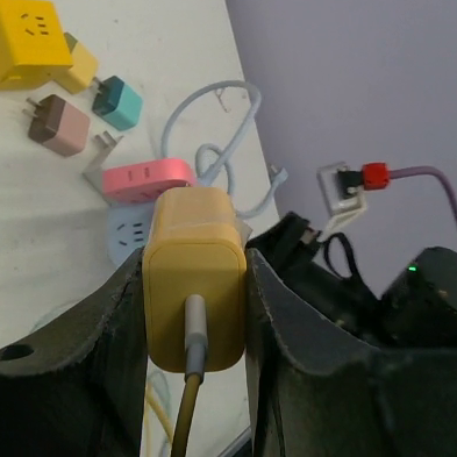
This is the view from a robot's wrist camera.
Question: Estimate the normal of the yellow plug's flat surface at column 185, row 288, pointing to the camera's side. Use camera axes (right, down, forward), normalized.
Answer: (0.05, 0.32, -0.95)

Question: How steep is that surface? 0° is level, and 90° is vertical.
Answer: 59 deg

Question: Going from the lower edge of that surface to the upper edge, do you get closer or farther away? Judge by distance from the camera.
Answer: Closer

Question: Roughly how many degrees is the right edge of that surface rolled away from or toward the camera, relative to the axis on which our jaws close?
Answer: Away by 2 deg

